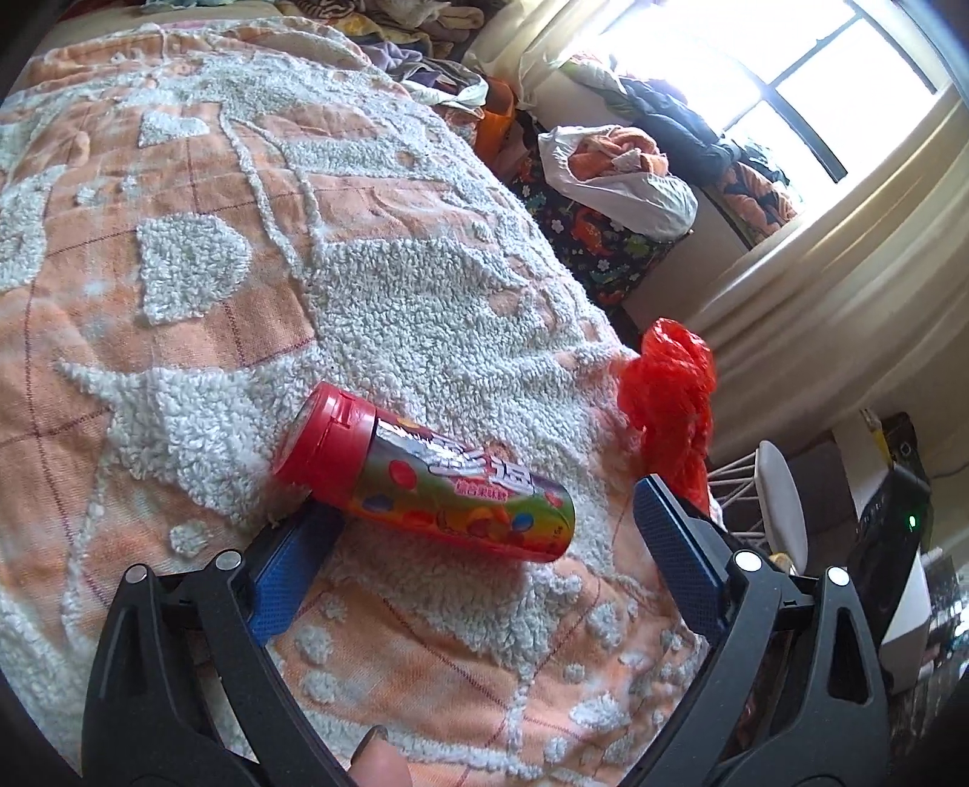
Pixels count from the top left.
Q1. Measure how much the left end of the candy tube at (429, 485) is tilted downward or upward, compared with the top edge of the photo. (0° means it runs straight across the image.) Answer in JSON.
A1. {"direction": "up", "degrees": 21}

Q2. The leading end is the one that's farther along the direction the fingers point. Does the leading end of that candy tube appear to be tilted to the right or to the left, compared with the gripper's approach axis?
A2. Right

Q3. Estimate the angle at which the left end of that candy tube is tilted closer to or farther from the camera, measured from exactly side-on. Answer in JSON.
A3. {"direction": "closer", "degrees": 29}

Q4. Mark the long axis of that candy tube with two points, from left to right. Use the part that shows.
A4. (289, 425) and (575, 533)

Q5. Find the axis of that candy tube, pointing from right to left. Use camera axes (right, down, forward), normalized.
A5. [-0.79, -0.42, -0.44]

